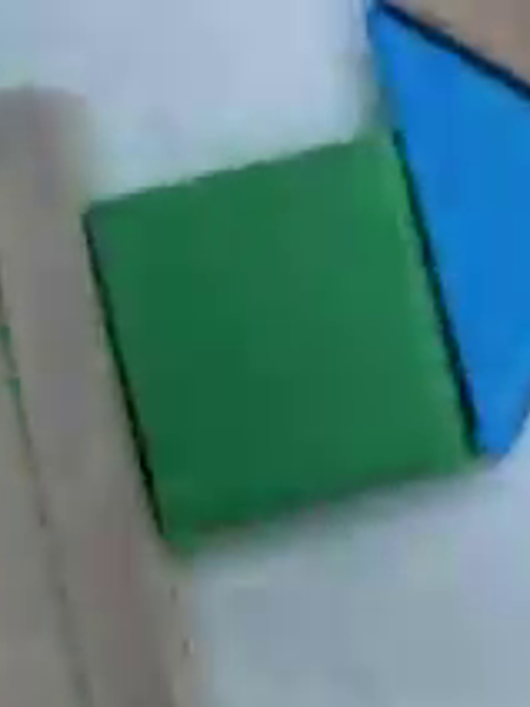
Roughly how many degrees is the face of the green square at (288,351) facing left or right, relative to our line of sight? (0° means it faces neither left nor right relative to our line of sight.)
Left by 17°
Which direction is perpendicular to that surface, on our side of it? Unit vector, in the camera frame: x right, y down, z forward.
(-0.30, -0.03, -0.95)
